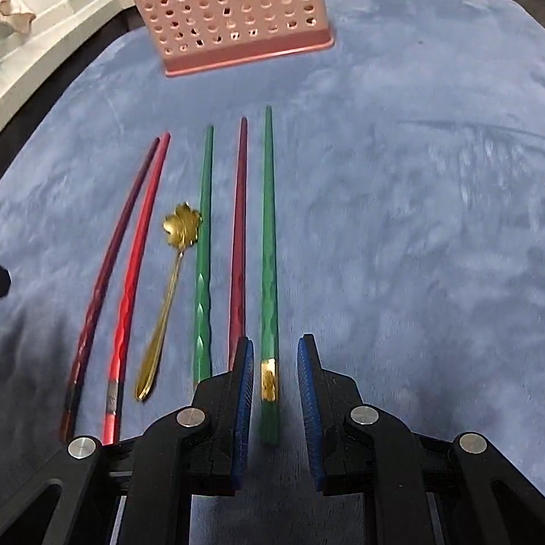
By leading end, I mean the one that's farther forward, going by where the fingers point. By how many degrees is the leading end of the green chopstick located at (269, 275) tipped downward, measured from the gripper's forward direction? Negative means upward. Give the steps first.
Ends: upper (268, 106); lower (270, 444)
Axis, lower to upper (right, down, forward): x=-0.01, y=-0.87, z=0.50
Fingers: x=0.00, y=-0.29, z=0.96
Result: -43
